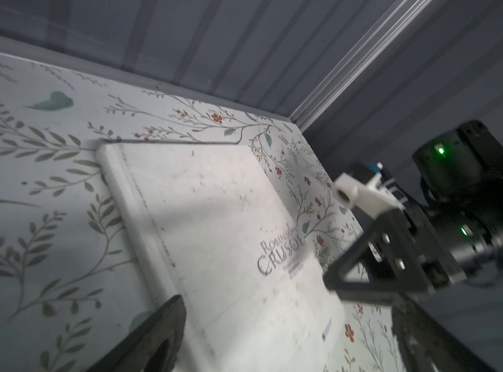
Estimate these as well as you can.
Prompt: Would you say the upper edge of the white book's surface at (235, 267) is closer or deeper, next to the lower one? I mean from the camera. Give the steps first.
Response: Normal (right, down, forward): x=0.57, y=-0.54, z=-0.62
Result: Deeper

